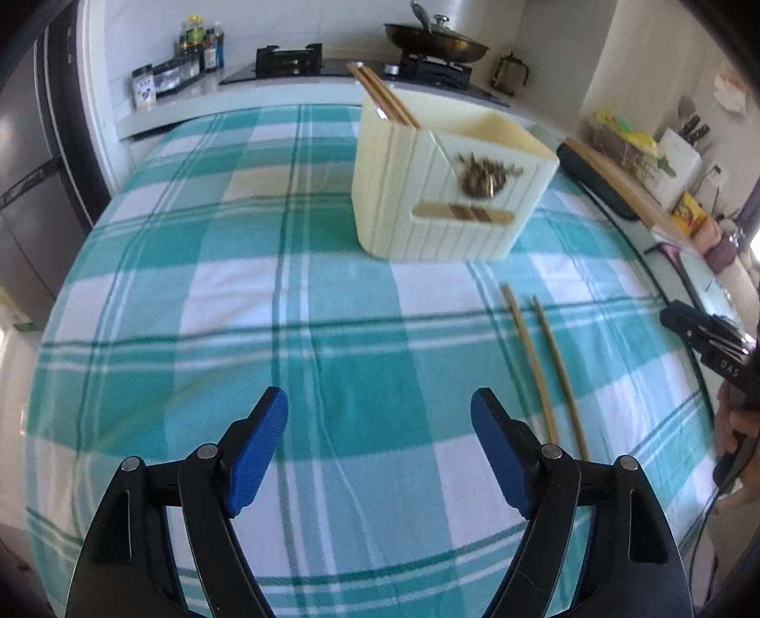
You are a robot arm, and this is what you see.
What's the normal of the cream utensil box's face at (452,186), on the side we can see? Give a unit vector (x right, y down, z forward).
x=0.14, y=0.83, z=-0.54
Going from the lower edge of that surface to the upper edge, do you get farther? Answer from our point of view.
No
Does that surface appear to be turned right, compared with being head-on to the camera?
Yes
